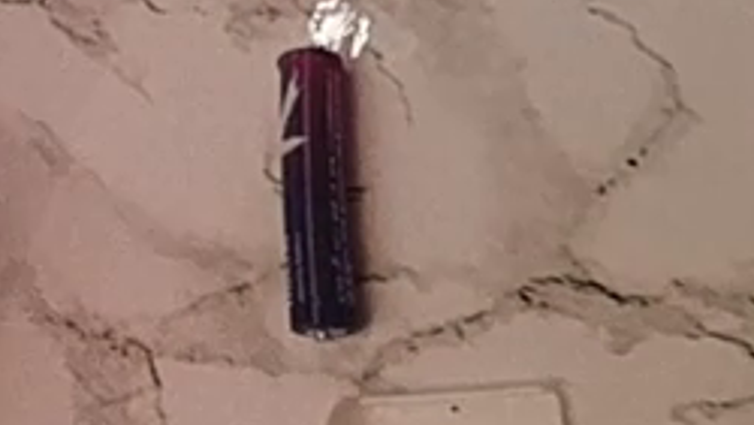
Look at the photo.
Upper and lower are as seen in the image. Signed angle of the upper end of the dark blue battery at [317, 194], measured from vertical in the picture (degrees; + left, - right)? 3
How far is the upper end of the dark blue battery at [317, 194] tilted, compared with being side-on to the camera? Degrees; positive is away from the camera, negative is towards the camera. 15
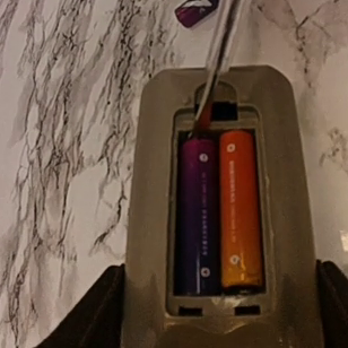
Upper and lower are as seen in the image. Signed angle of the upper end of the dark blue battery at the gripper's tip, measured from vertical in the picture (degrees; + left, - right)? -1
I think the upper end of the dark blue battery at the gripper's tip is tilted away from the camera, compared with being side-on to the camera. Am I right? Yes
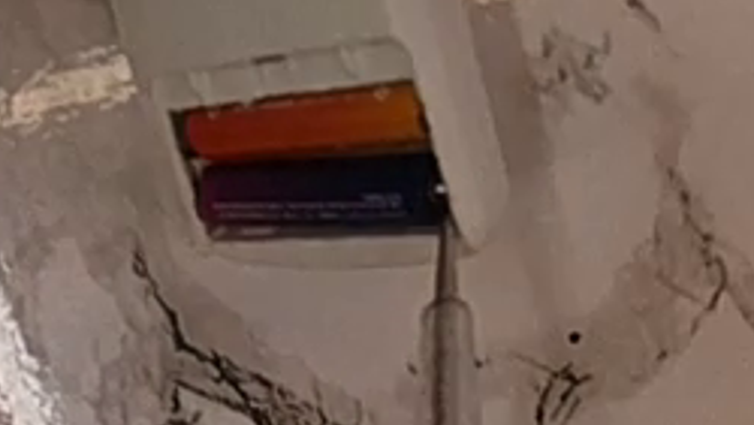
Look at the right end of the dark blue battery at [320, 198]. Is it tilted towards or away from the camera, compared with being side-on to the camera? Towards the camera
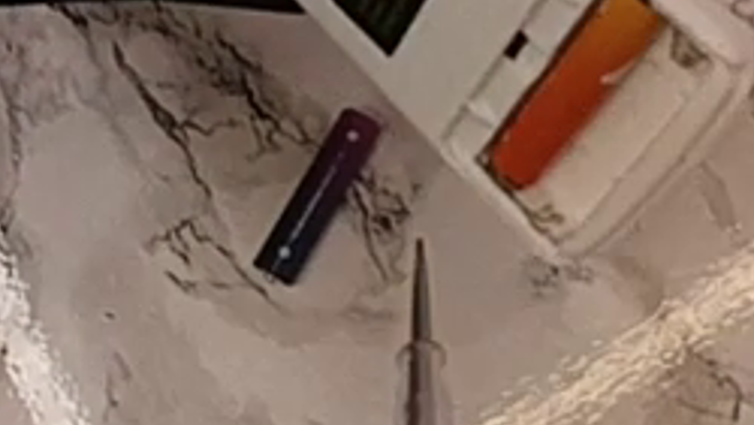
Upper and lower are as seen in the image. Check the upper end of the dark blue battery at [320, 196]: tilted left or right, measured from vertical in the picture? Right
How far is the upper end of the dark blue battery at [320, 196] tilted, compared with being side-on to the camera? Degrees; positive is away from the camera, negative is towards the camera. 9
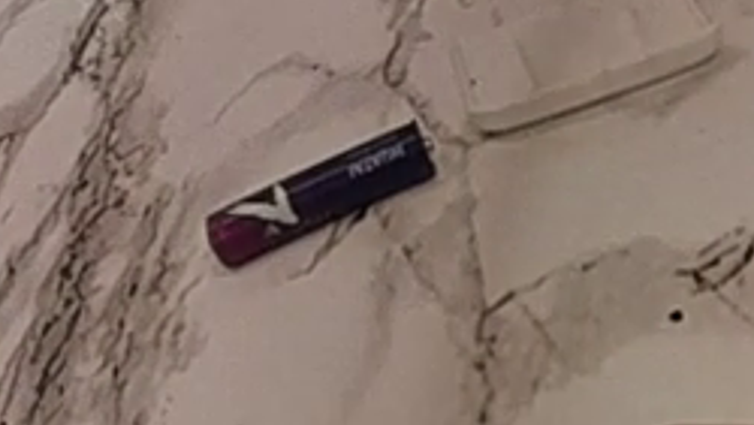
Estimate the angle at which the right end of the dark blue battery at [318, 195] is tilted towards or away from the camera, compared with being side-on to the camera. Towards the camera by 8 degrees
